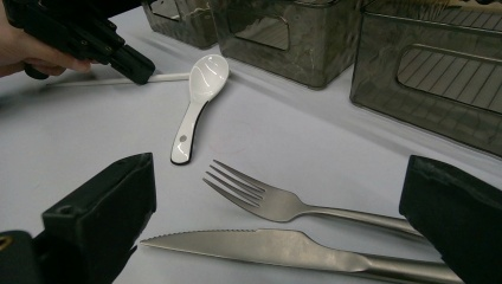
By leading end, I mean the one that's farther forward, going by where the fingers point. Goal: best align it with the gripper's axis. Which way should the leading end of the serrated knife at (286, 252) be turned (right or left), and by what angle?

Turn it right by 75 degrees

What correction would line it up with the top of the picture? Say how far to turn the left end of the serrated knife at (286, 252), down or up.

Turn it down by 8 degrees

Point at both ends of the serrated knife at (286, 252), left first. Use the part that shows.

(142, 233) and (461, 276)

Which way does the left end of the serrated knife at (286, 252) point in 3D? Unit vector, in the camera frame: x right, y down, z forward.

(-0.97, -0.02, 0.26)

